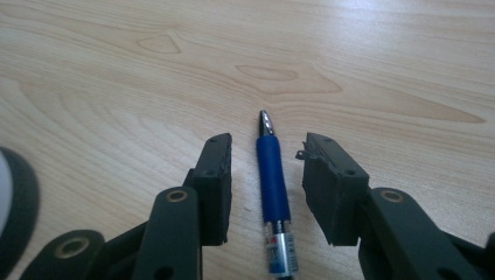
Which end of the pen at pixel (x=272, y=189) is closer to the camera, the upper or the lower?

the lower end

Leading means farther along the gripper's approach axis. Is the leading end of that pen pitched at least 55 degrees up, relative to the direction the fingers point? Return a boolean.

false

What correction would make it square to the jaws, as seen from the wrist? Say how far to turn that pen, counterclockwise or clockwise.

turn it clockwise by 6 degrees

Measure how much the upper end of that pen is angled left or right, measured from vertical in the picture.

left by 6 degrees

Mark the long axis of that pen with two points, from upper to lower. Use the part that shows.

(x=263, y=110) and (x=282, y=279)

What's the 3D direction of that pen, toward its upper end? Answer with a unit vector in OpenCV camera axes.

(-0.07, -0.90, 0.43)

